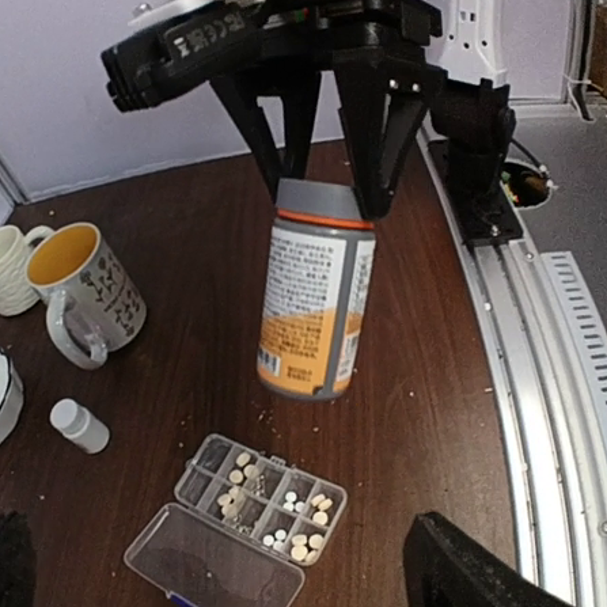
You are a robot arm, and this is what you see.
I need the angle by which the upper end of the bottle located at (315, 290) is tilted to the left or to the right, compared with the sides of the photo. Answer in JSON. {"direction": "right", "degrees": 5}
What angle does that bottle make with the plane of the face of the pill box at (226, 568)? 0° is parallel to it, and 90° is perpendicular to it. 49°
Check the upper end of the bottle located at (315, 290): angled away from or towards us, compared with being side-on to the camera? Towards
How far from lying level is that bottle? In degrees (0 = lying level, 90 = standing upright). 52°
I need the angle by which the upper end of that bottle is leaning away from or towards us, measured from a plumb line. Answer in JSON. {"direction": "away", "degrees": 35}
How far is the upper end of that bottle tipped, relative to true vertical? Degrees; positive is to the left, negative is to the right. -20
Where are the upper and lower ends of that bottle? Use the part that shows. (323, 181) and (304, 399)
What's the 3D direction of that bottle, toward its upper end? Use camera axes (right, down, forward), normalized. x=0.08, y=-0.96, z=-0.26
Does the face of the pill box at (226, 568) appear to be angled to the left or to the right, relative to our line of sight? Left
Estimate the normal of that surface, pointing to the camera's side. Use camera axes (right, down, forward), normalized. x=-0.17, y=-0.58, z=-0.80
